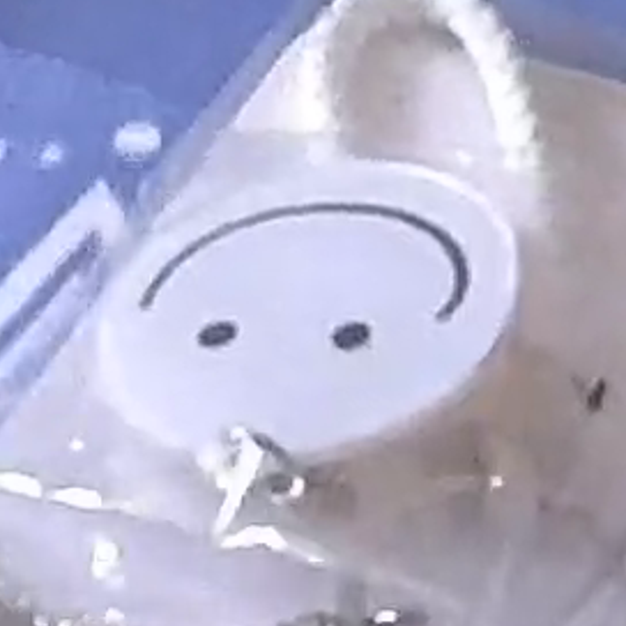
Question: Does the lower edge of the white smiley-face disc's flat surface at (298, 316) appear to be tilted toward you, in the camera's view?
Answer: yes

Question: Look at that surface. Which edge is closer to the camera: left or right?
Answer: right

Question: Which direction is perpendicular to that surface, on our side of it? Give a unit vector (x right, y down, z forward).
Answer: (-0.19, -0.73, -0.66)

